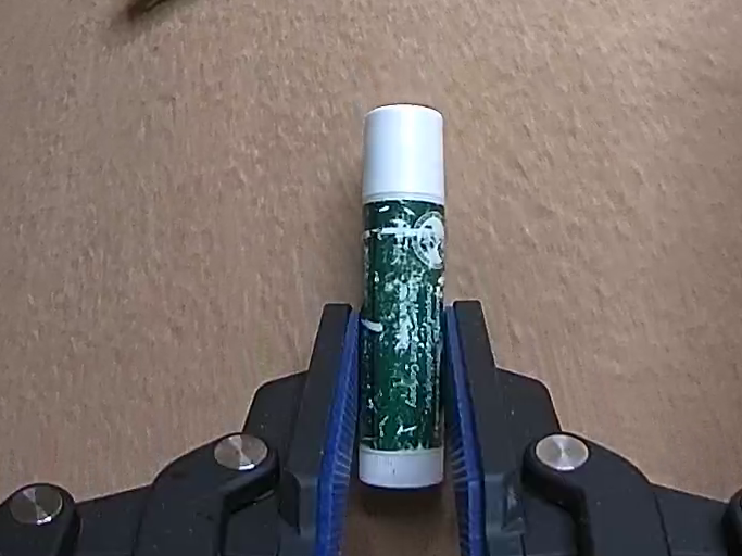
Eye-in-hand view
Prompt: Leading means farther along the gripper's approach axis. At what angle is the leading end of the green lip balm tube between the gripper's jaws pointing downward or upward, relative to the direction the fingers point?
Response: 63° up

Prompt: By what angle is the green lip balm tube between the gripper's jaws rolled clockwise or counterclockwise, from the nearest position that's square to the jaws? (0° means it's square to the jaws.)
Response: 1° CW

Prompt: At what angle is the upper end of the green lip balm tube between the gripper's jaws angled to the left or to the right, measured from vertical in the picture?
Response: 1° right

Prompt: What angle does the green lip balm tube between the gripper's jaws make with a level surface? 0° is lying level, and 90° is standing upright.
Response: 5°

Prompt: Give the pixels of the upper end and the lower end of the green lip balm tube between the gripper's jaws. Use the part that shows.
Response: column 404, row 104 and column 397, row 488

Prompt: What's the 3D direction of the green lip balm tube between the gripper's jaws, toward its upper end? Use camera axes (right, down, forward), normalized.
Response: [0.02, -1.00, 0.02]

